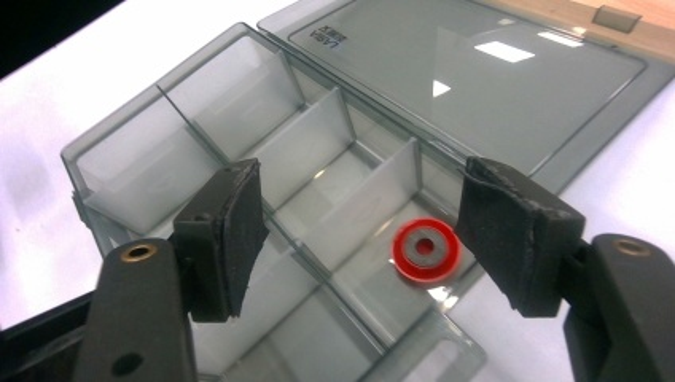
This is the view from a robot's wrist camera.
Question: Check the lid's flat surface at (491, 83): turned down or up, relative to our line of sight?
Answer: Up.

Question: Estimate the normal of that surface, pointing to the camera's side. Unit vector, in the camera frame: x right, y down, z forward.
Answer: x=-0.25, y=-0.49, z=-0.84

